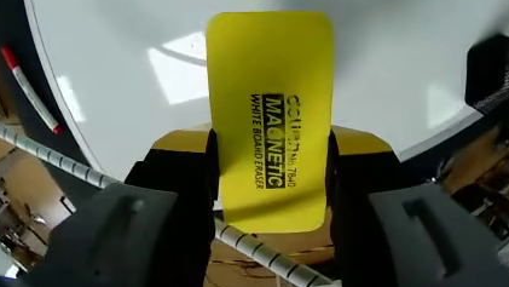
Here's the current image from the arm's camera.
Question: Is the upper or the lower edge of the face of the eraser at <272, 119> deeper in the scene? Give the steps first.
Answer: Normal (right, down, forward): (-0.08, 0.45, -0.89)
Result: the lower edge

